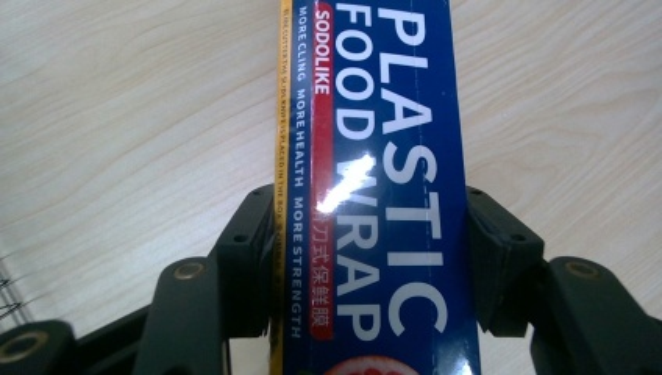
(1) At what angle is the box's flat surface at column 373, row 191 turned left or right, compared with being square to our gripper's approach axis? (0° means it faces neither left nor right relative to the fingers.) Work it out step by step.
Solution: Normal (right, down, forward): x=0.12, y=-0.23, z=-0.96
Fingers: x=0.00, y=-0.30, z=0.95
Result: 8 deg right
